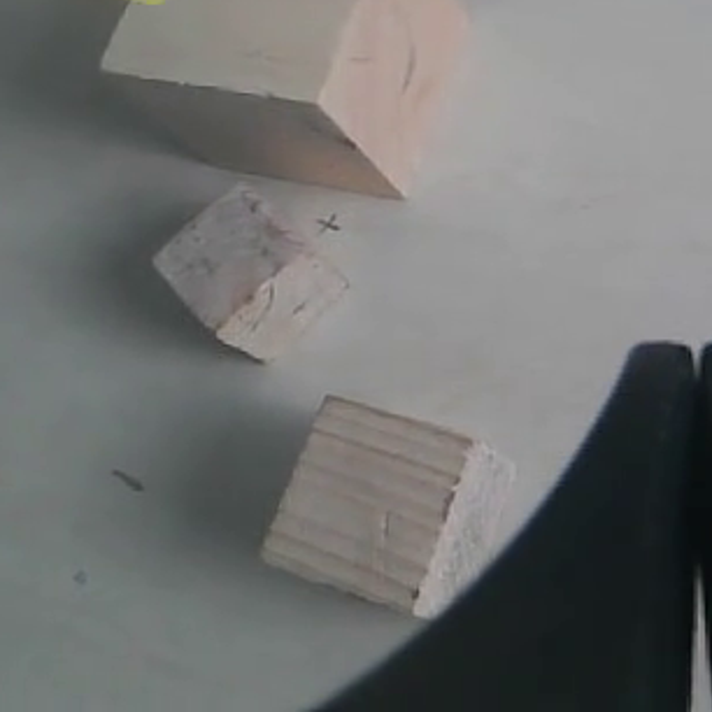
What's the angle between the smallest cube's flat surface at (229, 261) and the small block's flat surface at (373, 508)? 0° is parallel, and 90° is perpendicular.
1°.

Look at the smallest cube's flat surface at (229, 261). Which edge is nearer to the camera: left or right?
Right.

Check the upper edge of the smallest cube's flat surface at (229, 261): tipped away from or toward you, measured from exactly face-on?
Away.

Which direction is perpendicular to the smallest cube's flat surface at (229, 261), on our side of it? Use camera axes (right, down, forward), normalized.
(-0.37, -0.25, -0.90)

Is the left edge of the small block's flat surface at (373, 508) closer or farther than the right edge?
Farther.

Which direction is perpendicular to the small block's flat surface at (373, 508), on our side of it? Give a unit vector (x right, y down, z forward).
(-0.38, -0.26, -0.89)

